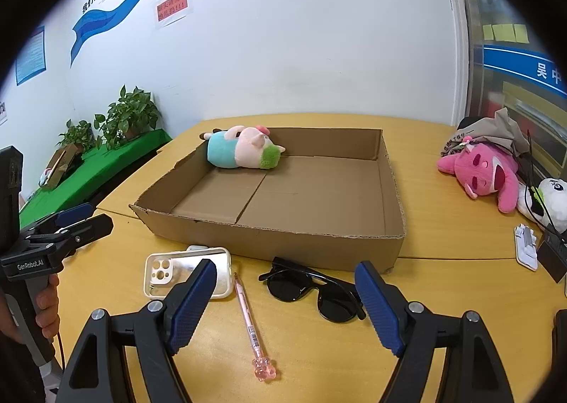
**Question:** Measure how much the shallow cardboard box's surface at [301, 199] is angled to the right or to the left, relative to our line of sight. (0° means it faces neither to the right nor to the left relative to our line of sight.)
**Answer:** 5° left.

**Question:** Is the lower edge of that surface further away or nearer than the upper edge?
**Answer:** Nearer.

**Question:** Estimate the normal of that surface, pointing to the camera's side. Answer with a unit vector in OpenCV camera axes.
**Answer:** x=-0.11, y=-0.79, z=-0.61

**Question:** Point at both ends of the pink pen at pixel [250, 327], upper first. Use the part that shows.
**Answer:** [235, 273] and [268, 380]

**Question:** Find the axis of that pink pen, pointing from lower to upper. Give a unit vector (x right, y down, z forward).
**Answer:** x=-0.33, y=-0.49, z=0.81

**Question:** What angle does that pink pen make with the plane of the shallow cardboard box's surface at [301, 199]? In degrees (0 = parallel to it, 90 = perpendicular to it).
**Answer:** 4°.

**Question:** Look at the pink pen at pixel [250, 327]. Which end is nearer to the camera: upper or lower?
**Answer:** Lower.

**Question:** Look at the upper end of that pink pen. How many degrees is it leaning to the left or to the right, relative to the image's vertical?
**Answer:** 17° left.

